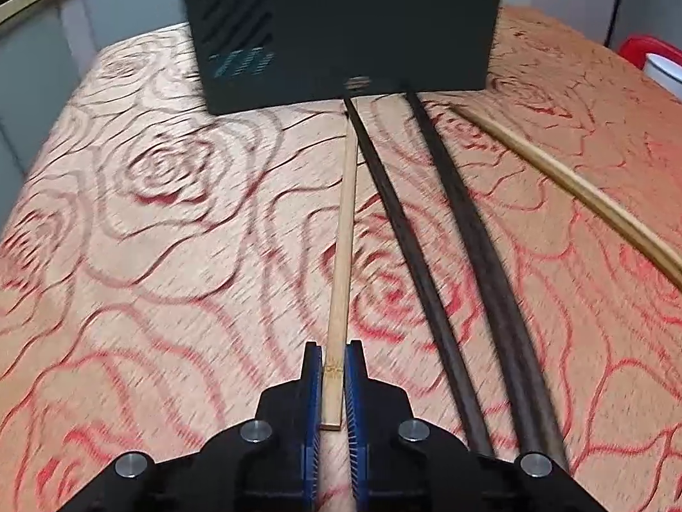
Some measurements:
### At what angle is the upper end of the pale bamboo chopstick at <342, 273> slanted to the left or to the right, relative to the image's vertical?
Right by 5°

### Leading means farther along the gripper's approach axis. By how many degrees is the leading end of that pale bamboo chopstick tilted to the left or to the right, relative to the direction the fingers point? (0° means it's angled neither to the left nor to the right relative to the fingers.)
Right by 6°

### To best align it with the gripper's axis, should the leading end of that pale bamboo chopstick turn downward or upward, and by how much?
Turn it down by 34°

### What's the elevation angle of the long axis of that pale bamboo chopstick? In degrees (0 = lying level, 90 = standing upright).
1°

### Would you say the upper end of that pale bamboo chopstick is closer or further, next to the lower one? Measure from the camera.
Further

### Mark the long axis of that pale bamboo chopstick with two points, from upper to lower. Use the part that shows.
<353, 117> and <328, 429>

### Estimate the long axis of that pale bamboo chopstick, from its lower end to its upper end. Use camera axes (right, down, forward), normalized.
[0.06, -0.75, 0.66]

